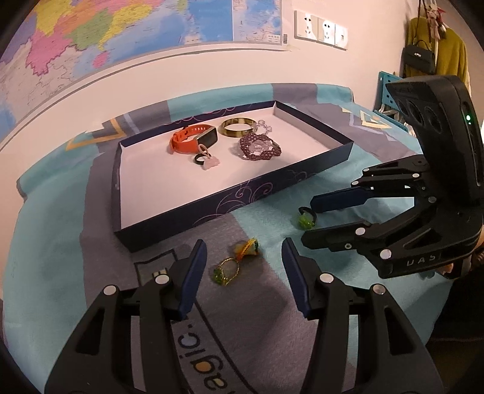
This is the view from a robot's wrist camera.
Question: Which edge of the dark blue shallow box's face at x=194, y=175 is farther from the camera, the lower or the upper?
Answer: The upper edge

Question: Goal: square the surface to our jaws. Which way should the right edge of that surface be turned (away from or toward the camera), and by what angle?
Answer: Turn it away from the camera by 1°

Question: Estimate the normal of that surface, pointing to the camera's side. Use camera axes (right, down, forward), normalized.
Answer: [0.00, -0.69, -0.72]

